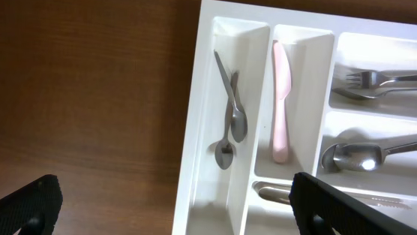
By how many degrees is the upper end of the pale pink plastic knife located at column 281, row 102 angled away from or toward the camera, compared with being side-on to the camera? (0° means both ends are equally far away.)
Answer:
Toward by 4 degrees.
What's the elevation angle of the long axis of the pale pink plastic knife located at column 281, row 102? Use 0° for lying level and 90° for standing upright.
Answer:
0 degrees.
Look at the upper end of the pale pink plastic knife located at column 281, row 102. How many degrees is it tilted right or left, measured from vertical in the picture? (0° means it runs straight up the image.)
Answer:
Right by 1 degree.
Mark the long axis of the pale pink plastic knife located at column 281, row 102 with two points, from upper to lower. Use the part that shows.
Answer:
column 282, row 41 and column 279, row 162
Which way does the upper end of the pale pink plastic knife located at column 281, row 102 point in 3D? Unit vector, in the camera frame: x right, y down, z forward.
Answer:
(0.01, -0.99, -0.14)
